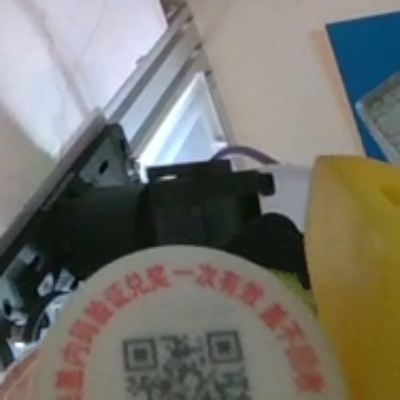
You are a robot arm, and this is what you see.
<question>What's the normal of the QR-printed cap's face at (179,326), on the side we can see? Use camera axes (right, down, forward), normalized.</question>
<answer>x=0.05, y=-0.50, z=-0.87</answer>
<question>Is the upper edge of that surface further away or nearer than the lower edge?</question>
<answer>further away</answer>
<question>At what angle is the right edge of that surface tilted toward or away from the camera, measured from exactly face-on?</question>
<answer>2 degrees away from the camera</answer>
